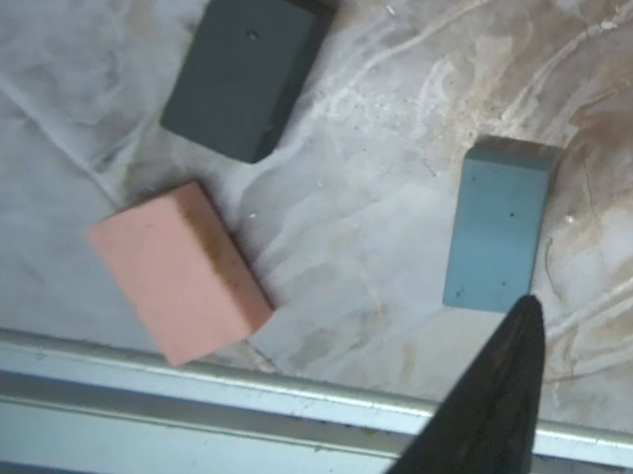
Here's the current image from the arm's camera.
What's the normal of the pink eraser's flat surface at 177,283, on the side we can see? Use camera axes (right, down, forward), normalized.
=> x=-0.43, y=0.44, z=-0.79
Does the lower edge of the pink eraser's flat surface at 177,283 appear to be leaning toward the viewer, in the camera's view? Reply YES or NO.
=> NO
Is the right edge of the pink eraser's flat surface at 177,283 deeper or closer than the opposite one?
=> closer
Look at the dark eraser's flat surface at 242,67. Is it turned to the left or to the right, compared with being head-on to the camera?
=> left
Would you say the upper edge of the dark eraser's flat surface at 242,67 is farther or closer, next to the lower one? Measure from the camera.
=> closer
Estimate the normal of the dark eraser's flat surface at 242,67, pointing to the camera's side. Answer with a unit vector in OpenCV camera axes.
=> x=-0.44, y=0.46, z=-0.77
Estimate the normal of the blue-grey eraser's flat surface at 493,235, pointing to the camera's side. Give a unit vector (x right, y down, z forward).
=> x=-0.44, y=0.46, z=-0.78
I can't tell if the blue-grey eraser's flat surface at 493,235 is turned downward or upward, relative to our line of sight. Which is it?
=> down
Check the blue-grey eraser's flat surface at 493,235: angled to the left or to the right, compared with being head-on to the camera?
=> left
